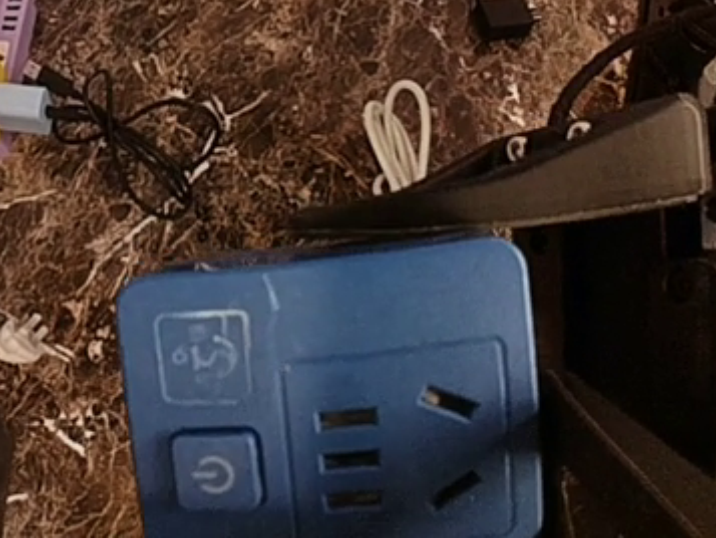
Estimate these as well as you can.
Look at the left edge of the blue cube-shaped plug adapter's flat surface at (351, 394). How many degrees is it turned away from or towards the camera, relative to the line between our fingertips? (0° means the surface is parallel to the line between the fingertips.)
away from the camera by 5°

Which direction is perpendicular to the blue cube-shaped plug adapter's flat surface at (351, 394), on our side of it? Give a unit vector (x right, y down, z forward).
[0.04, 0.04, -1.00]

